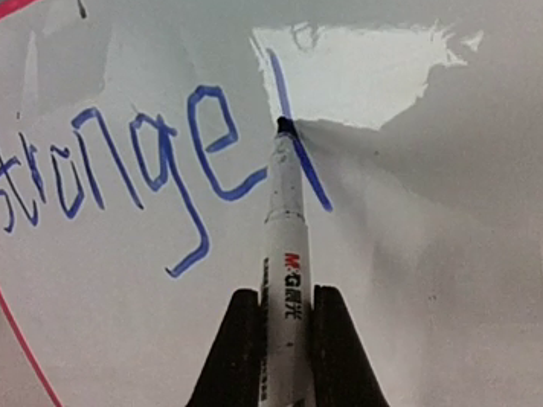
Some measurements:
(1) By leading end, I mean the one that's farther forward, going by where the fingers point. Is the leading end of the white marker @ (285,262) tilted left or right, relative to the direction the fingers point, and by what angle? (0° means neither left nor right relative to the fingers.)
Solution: Left by 1 degree
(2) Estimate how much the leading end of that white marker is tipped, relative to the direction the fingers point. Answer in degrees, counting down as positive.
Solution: 7
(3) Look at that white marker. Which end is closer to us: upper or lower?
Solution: Lower
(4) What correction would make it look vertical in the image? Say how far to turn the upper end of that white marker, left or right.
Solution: Turn it right by 1 degree
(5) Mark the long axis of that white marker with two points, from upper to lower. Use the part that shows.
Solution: (283,118) and (287,406)
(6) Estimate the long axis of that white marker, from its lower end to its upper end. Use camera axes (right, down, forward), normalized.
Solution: [0.02, -0.60, 0.80]
